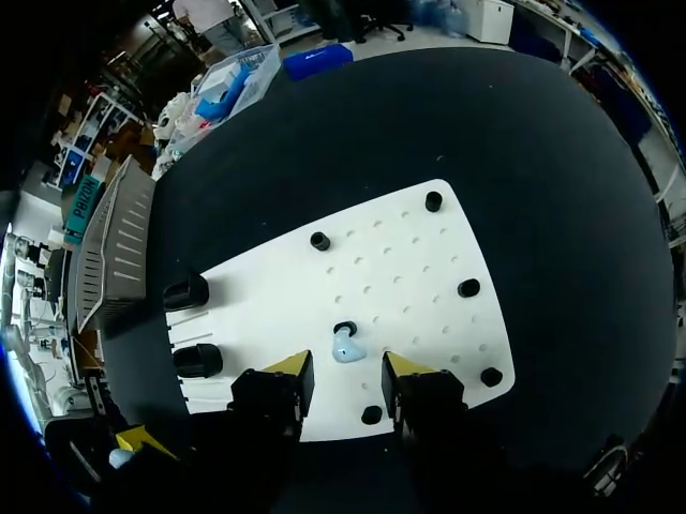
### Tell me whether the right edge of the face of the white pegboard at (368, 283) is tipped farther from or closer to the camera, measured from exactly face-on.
closer to the camera

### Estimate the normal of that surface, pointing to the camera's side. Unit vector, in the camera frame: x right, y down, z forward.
x=-0.25, y=-0.22, z=-0.94

